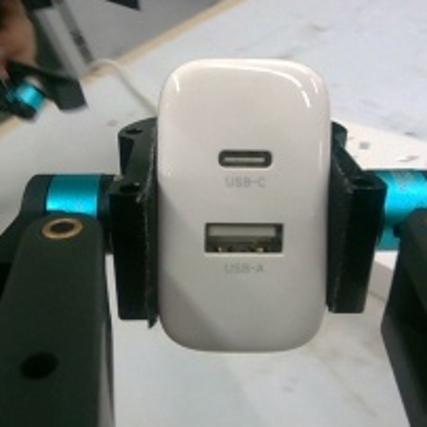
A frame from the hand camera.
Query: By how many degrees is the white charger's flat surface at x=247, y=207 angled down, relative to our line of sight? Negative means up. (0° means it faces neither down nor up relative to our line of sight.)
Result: 8
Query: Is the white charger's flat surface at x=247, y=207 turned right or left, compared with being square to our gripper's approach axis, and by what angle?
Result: 4 deg left
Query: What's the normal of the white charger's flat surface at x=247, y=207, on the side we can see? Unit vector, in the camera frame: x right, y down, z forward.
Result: [-0.01, 0.15, -0.99]
